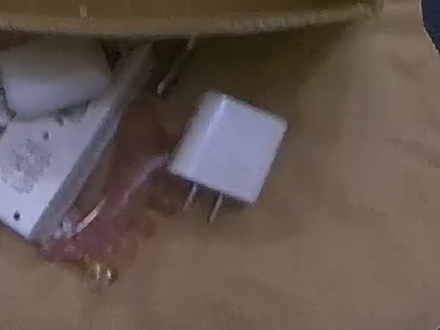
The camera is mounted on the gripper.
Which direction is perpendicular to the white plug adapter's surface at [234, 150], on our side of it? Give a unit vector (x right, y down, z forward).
[0.25, 0.00, -0.97]
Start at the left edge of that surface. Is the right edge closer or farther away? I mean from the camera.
Farther away.
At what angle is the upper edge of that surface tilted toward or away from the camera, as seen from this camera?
1 deg away from the camera.
